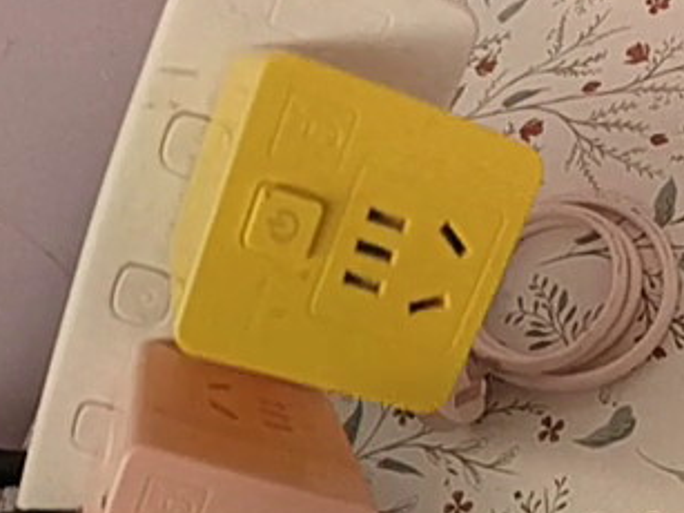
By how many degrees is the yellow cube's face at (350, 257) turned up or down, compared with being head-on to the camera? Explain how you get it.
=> Normal (right, down, forward): (0.20, 0.25, -0.95)
Result: 15° down.
